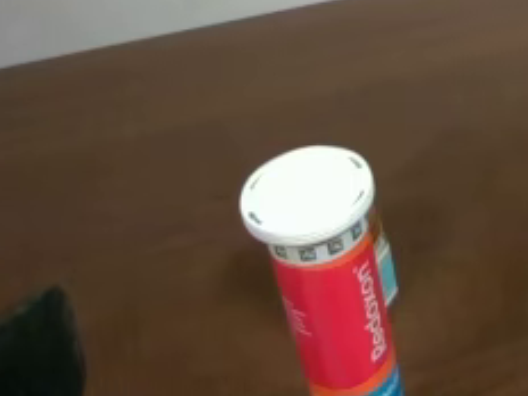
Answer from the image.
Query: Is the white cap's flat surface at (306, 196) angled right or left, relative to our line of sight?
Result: left
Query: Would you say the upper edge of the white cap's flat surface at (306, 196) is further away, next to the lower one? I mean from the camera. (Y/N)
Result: Y
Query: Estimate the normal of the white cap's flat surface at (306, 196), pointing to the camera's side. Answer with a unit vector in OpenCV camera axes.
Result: x=-0.29, y=-0.70, z=-0.66
